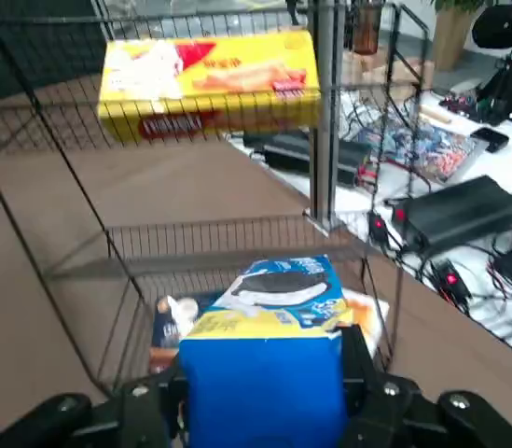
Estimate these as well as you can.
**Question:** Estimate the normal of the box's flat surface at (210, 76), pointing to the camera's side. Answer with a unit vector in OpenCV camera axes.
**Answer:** [-0.11, -0.43, -0.89]

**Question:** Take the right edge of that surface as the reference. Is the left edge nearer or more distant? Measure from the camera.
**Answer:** More distant

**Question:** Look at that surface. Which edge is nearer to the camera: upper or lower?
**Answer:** Lower

